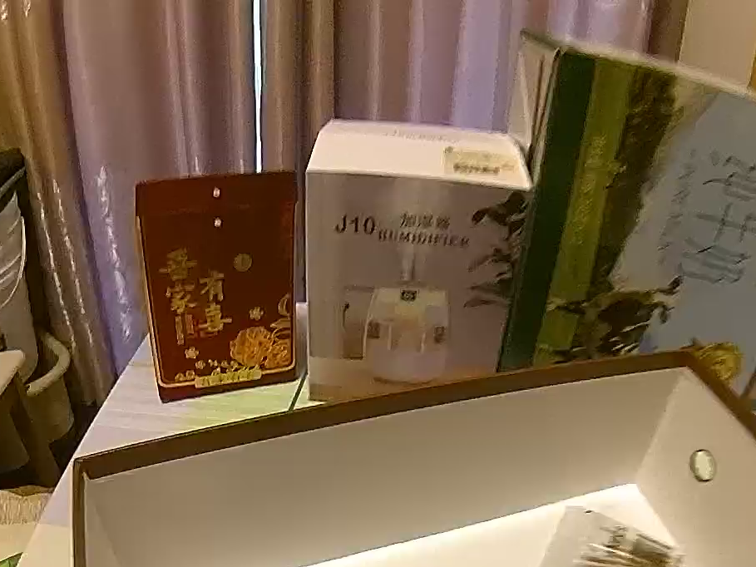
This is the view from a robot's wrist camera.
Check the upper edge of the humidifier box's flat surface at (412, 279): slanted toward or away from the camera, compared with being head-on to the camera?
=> toward
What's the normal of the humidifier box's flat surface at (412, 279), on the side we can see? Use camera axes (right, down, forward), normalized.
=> x=-0.03, y=0.46, z=-0.89
